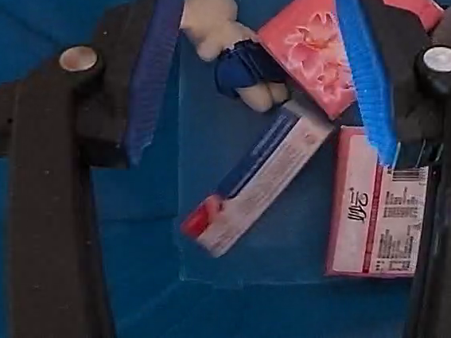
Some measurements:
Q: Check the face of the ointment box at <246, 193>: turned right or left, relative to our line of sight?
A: left
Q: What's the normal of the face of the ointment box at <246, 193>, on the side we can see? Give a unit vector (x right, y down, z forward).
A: x=-0.22, y=0.03, z=-0.98
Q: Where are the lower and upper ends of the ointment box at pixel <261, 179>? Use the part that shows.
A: <197, 246> and <320, 107>
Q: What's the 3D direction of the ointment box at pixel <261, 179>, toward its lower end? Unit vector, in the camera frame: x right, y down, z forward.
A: x=-0.63, y=0.76, z=0.17
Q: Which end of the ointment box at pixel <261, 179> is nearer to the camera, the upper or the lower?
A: the upper end
